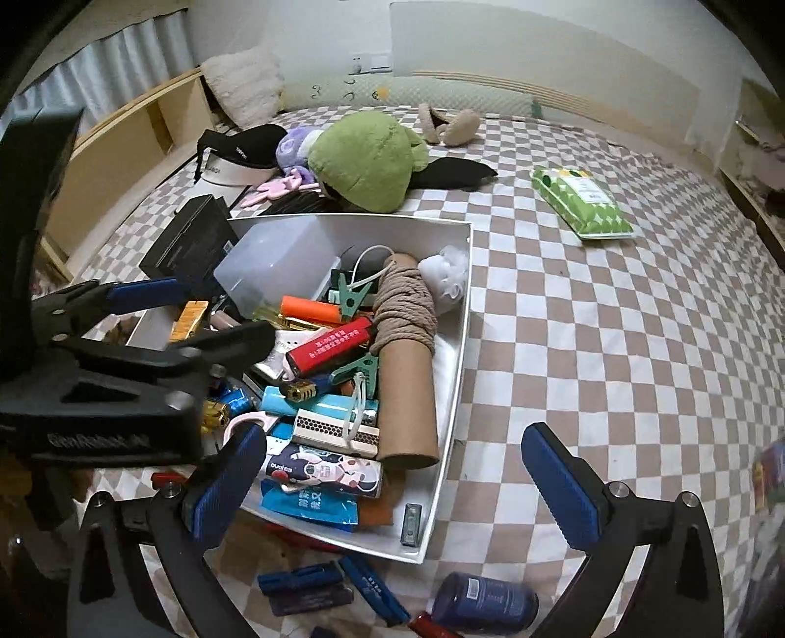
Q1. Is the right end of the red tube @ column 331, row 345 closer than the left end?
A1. no

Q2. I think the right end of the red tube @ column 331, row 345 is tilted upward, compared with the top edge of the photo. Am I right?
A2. yes

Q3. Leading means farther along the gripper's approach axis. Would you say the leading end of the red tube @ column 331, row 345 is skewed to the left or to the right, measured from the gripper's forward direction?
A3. right

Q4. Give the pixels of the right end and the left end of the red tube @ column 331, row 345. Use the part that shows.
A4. column 372, row 323 and column 291, row 367

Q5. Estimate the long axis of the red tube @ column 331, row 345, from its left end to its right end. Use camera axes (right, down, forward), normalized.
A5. (0.62, -0.33, 0.71)

